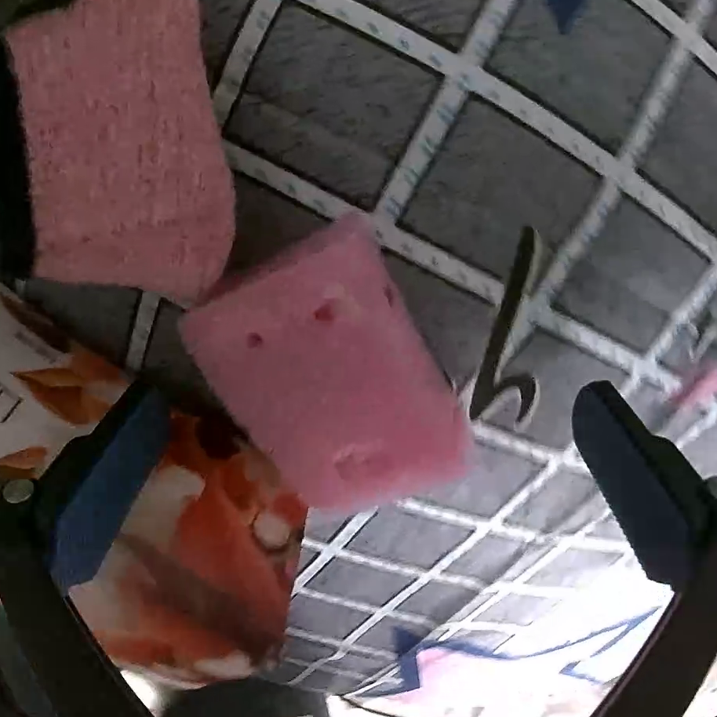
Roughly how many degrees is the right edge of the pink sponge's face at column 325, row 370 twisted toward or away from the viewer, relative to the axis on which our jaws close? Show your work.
Normal (right, down, forward): [-0.03, 0.44, -0.90]
Line between the fingertips: [1.00, 0.01, -0.01]
Result: Toward by 1 degree.
